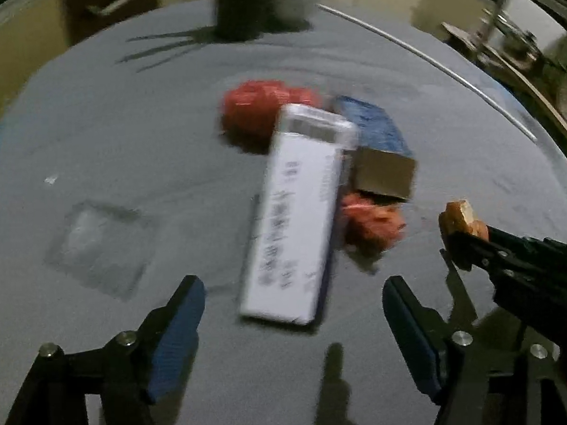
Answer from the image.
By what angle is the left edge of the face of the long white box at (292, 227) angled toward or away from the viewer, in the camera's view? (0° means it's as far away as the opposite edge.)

Toward the viewer by 6°

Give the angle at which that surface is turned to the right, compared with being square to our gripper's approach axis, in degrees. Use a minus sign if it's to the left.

6

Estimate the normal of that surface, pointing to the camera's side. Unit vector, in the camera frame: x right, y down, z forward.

x=0.08, y=-0.14, z=-0.99

